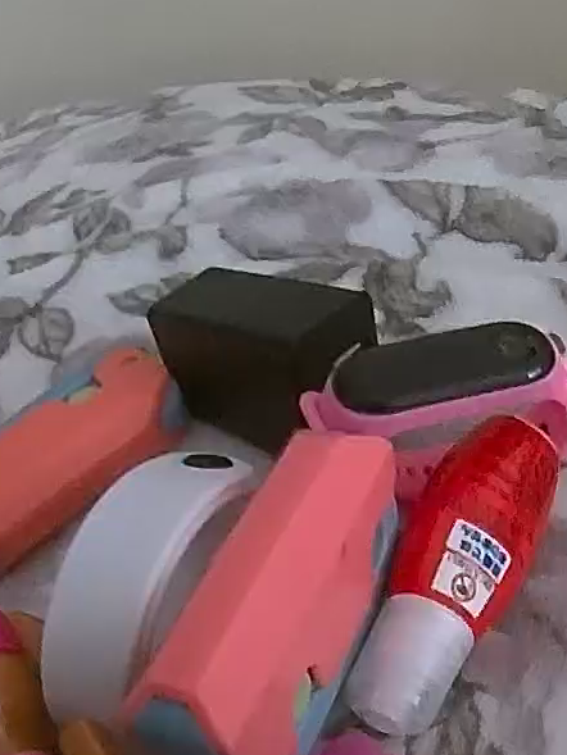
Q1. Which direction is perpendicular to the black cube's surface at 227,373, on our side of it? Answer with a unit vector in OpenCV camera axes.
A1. (-0.65, 0.49, -0.58)

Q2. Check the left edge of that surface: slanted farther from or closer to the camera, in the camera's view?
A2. Farther

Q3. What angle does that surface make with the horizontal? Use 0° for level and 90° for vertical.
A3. 85 degrees

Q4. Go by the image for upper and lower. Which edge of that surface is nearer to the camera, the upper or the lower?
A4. The upper edge

